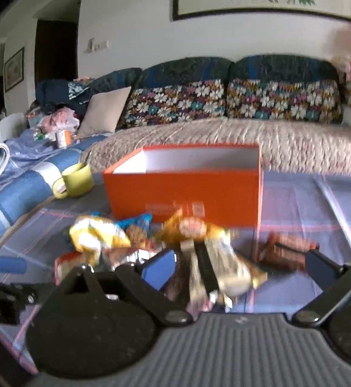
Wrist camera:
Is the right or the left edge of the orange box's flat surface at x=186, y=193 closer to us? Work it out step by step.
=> Normal (right, down, forward): (-0.33, 0.47, -0.82)
Result: the right edge
